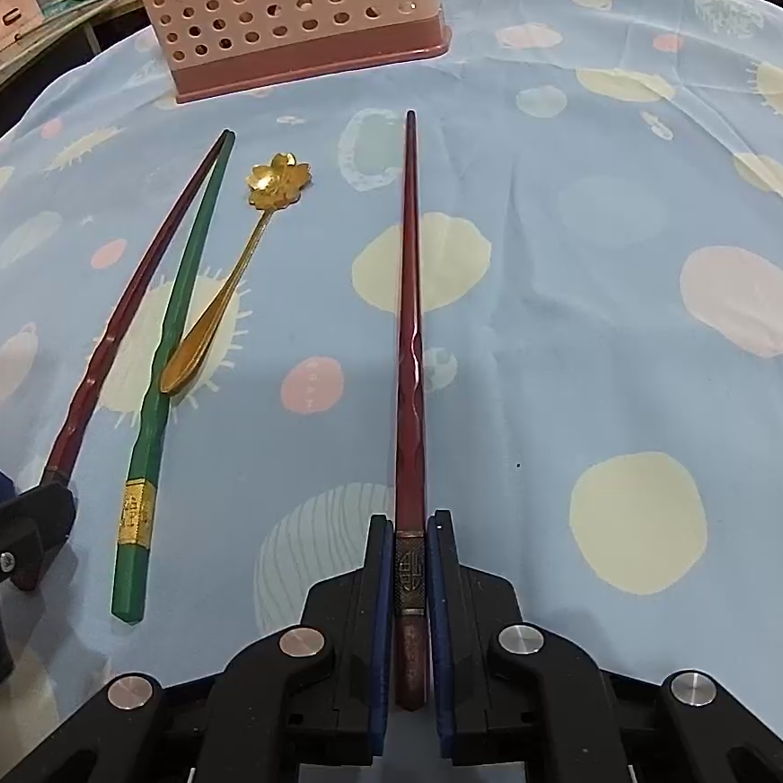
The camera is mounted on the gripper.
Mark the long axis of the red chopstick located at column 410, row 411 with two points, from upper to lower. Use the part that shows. column 410, row 111 and column 411, row 709
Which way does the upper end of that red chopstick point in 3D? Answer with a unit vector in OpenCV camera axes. [0.02, -0.80, 0.60]
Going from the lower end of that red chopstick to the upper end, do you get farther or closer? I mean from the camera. Farther
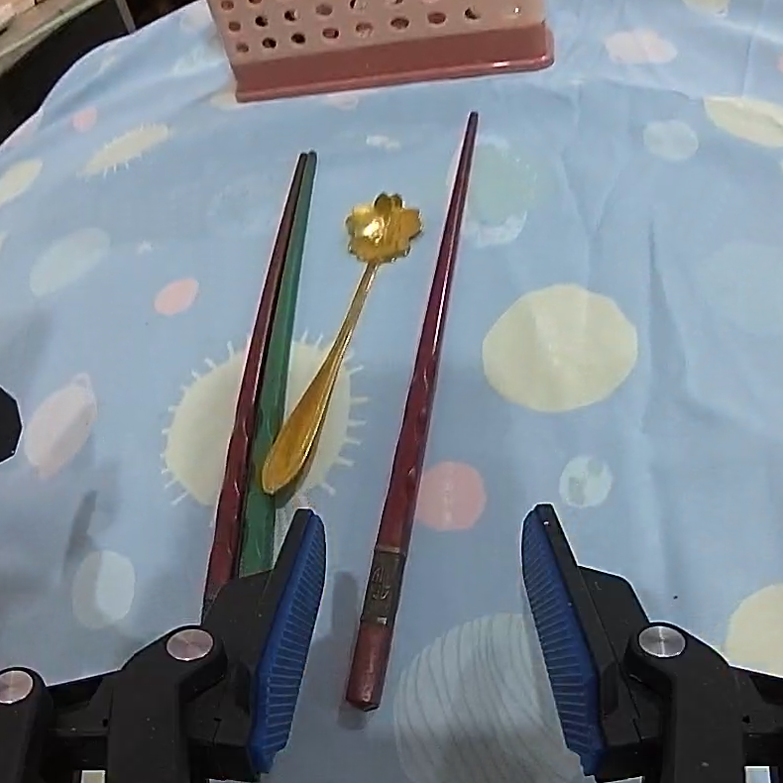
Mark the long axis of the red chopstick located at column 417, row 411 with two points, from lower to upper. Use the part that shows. column 361, row 709 and column 474, row 112
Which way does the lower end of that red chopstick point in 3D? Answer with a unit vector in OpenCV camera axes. [-0.18, 0.82, -0.54]
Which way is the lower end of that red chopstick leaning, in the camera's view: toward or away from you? Toward
